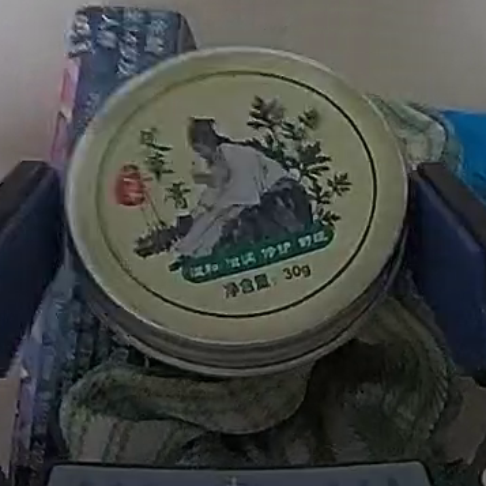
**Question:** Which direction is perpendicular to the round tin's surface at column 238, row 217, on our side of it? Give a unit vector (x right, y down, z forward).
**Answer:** (-0.07, -0.36, -0.93)

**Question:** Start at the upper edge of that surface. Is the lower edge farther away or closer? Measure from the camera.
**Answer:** Closer.

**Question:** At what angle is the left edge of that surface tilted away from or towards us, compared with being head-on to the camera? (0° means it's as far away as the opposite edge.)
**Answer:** 4 degrees away from us.

